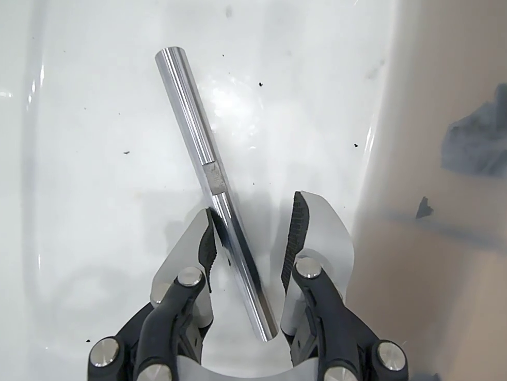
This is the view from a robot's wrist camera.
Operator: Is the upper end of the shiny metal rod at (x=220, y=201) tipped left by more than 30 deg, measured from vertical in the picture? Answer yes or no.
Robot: no
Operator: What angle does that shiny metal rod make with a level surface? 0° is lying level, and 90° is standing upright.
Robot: 2 deg
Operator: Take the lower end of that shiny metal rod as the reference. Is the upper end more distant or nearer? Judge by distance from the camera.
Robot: nearer
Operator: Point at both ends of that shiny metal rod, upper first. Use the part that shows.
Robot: (x=166, y=48) and (x=269, y=340)
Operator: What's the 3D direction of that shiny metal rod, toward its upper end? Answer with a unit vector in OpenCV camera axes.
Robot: (-0.30, -0.95, -0.13)
